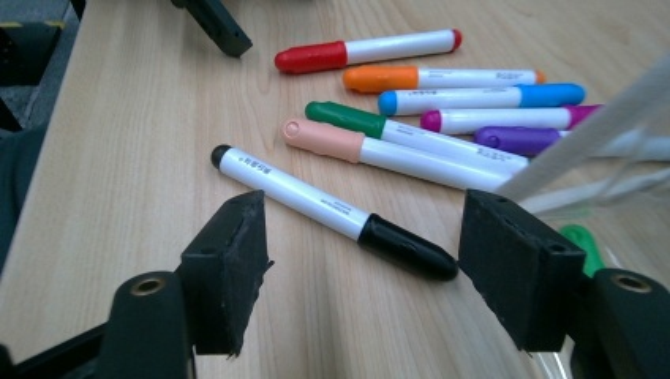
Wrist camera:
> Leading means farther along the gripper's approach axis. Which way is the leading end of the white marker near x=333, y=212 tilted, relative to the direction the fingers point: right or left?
Left
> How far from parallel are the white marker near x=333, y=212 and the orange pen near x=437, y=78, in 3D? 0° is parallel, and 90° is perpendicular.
31°
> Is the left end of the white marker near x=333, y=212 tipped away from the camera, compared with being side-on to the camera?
Yes
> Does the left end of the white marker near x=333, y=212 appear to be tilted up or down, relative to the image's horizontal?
Up
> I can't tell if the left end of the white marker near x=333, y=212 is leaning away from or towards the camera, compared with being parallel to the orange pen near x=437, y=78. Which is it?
Away
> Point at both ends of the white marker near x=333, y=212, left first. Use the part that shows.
x=212, y=152 and x=456, y=273
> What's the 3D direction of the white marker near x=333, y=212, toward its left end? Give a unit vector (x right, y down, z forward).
x=-0.88, y=-0.42, z=0.22
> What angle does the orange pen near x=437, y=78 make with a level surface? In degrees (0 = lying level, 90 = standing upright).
0°
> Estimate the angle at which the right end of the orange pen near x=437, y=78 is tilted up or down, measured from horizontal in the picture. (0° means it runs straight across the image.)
0°
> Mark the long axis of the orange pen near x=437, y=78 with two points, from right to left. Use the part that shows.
x=544, y=79 and x=343, y=78
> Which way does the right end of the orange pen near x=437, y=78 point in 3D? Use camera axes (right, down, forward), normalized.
x=1.00, y=-0.02, z=0.07
